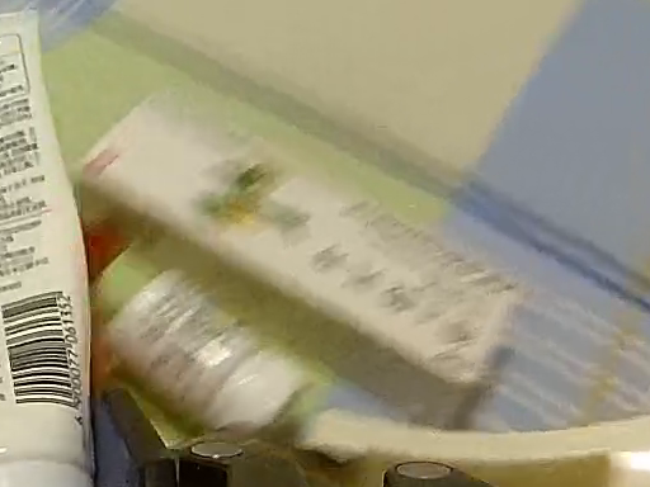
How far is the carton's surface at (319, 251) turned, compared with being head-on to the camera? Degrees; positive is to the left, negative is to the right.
-15

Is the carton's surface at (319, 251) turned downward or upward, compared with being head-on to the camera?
Upward

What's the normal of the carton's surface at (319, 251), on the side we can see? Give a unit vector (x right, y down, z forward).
x=0.21, y=-0.62, z=-0.76

